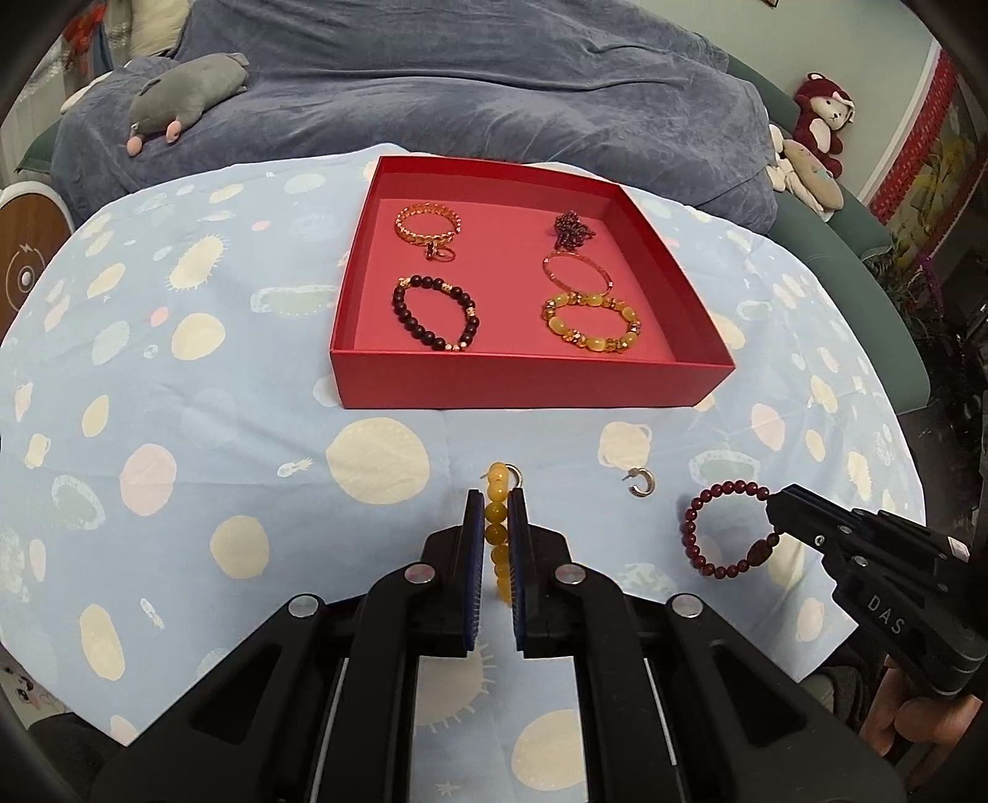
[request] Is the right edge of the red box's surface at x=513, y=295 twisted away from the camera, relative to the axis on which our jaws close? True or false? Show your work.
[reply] Normal (right, down, forward): x=0.19, y=-0.52, z=-0.84
Line between the fingertips: x=1.00, y=0.01, z=0.01
Result: True
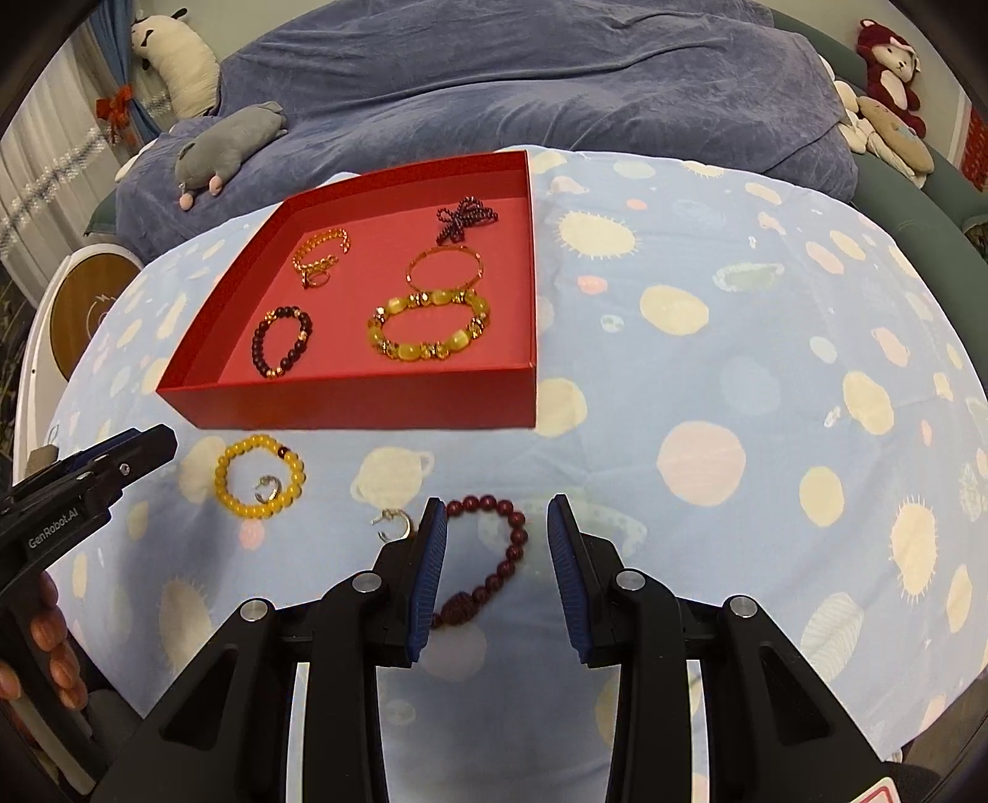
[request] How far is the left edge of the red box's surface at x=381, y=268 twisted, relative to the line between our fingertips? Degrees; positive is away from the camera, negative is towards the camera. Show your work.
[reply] Normal (right, down, forward): x=-0.12, y=-0.54, z=-0.83
Line between the fingertips: x=1.00, y=0.00, z=0.00
Result: 7
